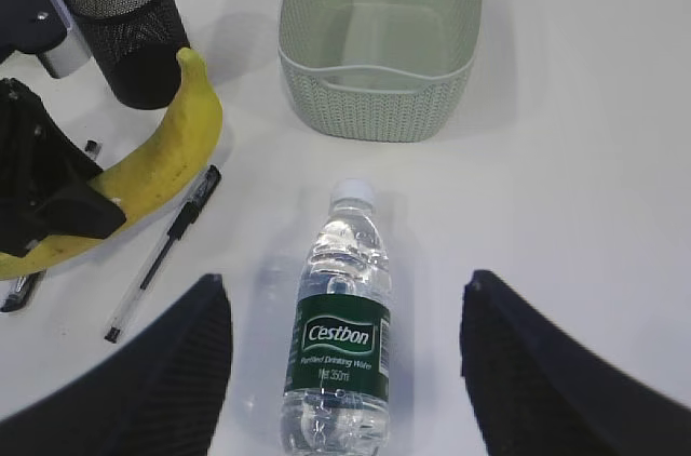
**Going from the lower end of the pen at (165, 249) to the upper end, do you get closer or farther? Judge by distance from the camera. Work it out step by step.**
Ends: upper (217, 168); lower (106, 340)
Axis, lower to upper (right, down, forward): [0.40, -0.84, 0.36]
Result: farther

